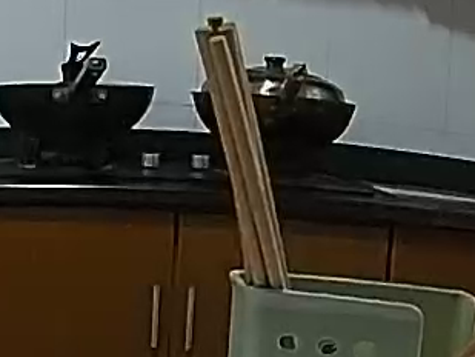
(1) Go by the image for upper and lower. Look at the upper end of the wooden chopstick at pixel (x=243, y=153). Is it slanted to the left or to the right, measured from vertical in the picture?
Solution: left
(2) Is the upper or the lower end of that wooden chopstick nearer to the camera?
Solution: upper
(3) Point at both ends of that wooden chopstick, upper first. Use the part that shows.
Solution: (x=212, y=18) and (x=272, y=289)
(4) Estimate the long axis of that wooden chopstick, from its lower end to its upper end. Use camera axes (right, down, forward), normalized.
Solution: (-0.19, -0.93, -0.33)
